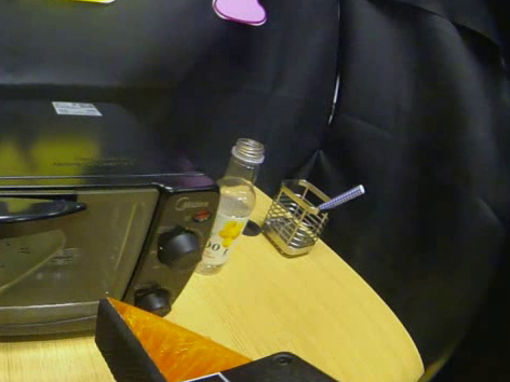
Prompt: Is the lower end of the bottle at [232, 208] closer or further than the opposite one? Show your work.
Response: Ends: lower [207, 275]; upper [250, 139]
Axis, upper to lower (right, down, forward): (-0.25, 0.95, 0.18)
Result: further

